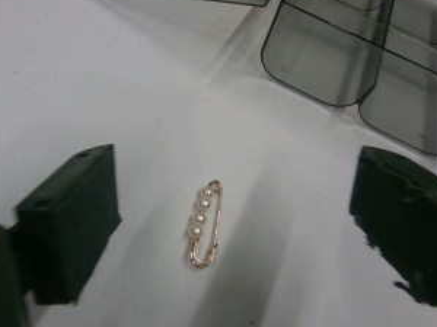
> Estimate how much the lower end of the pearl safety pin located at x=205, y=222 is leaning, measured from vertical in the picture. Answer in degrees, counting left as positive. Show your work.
Ends: lower x=197, y=267; upper x=213, y=180
Result: 10
